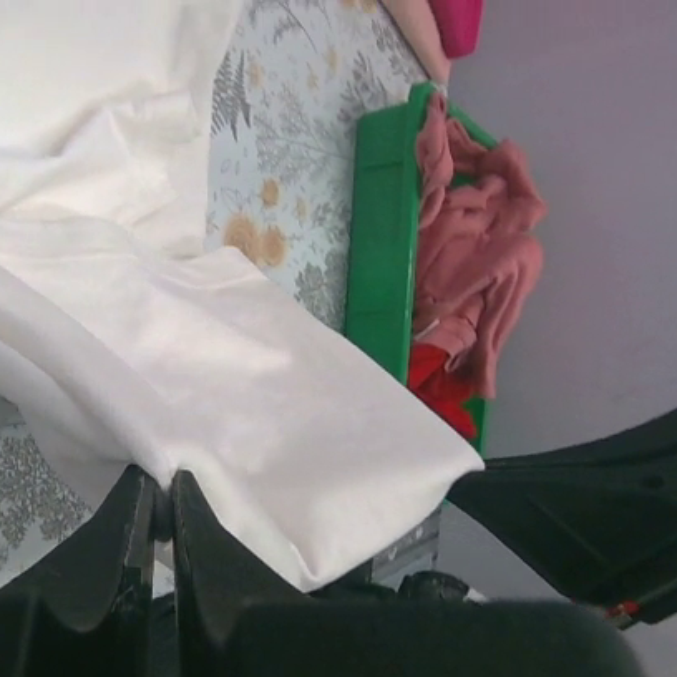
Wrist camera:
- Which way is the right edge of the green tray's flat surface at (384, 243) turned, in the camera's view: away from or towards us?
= towards
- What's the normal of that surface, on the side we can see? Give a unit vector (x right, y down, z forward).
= (-0.61, -0.05, -0.79)
